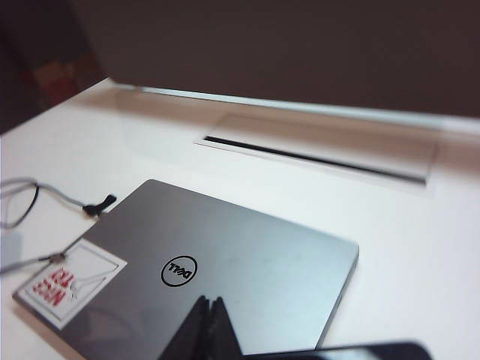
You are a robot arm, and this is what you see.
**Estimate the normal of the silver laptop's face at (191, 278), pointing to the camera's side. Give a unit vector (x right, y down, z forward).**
x=-0.17, y=-0.77, z=-0.61

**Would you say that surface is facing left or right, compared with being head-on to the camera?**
Left.

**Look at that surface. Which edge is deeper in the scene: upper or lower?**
The upper edge.

